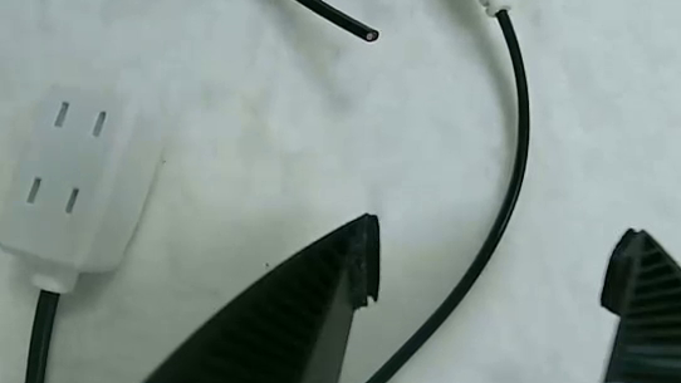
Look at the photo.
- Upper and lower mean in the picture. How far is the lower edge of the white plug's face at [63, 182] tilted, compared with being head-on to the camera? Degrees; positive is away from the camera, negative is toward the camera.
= -8
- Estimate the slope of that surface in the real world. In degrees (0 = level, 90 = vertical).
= 6 degrees
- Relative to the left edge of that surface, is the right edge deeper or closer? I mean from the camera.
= closer
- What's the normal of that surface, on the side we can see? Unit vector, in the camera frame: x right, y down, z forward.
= [-0.19, -0.09, -0.98]
